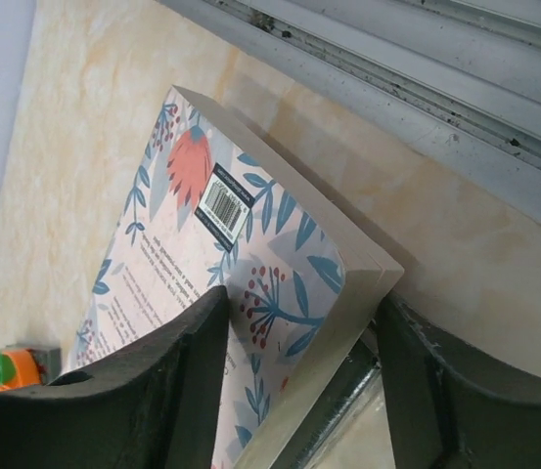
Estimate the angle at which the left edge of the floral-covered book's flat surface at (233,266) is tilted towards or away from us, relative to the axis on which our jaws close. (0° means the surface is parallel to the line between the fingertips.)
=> away from us by 38 degrees
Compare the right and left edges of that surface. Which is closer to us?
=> the right edge
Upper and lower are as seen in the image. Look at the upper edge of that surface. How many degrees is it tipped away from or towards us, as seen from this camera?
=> away from us by 4 degrees
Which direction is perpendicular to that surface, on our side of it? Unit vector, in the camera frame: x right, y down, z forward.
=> [-0.68, -0.10, -0.72]
